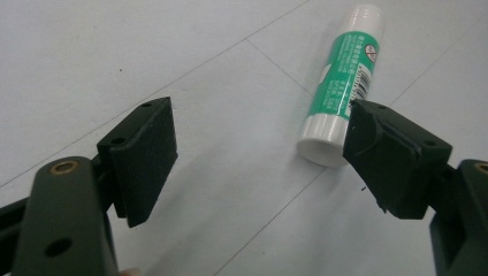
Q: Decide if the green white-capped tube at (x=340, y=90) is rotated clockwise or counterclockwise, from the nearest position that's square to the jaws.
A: CW
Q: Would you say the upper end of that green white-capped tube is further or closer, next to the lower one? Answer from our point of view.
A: Further
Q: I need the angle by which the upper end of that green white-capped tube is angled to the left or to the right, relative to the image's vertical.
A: Right by 20 degrees
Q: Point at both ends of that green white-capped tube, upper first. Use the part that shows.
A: (x=371, y=4) and (x=314, y=162)
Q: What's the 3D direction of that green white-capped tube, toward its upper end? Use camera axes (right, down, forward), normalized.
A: x=0.42, y=-0.82, z=0.38
